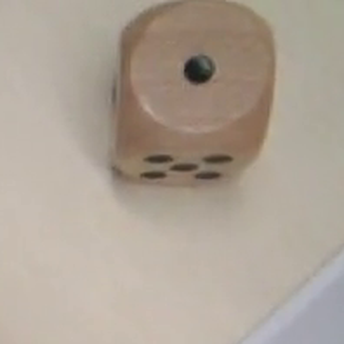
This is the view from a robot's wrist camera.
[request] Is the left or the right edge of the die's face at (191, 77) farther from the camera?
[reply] right
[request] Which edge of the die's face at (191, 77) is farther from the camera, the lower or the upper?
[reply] upper
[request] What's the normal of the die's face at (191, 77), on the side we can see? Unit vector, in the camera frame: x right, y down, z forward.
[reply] (0.14, -0.31, -0.94)
